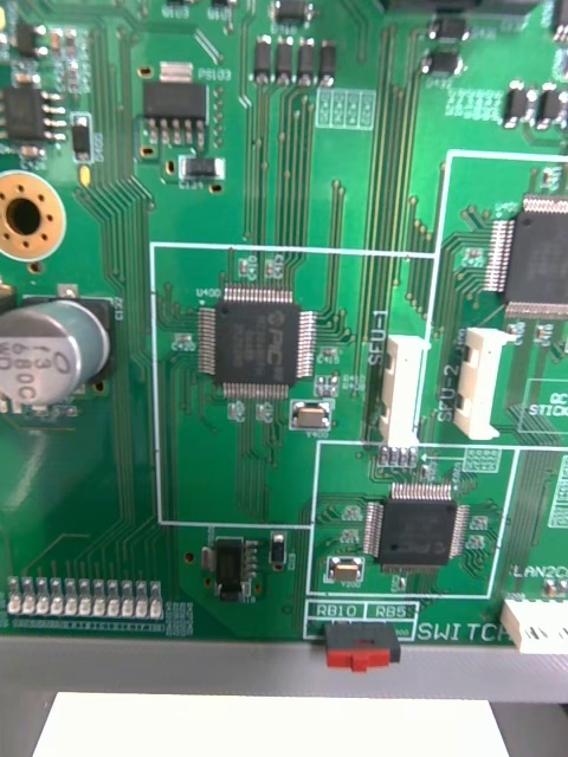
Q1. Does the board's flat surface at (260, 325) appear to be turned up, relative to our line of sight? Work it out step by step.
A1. Normal (right, down, forward): [0.03, 0.27, -0.96]
Result: no

